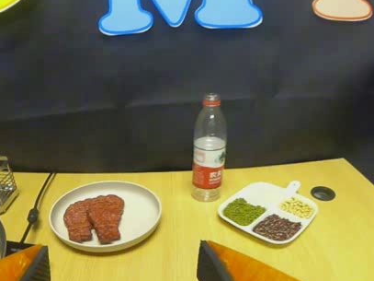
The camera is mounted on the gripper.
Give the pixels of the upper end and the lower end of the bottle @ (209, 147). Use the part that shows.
(210, 93) and (206, 201)
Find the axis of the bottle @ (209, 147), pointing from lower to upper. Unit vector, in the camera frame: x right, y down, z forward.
(0.01, -0.97, -0.23)
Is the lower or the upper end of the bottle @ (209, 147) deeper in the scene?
Lower
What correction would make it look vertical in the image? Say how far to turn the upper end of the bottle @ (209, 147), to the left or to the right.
Turn it left by 2°
